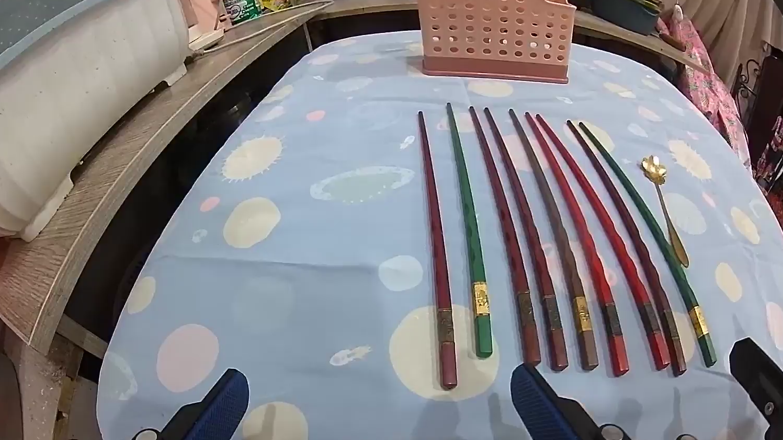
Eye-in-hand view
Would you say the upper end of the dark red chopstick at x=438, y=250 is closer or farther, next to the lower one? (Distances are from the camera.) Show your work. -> Ends: upper x=419, y=111; lower x=448, y=389
Axis, lower to upper (right, down, forward): [0.00, -0.74, 0.67]
Result: farther
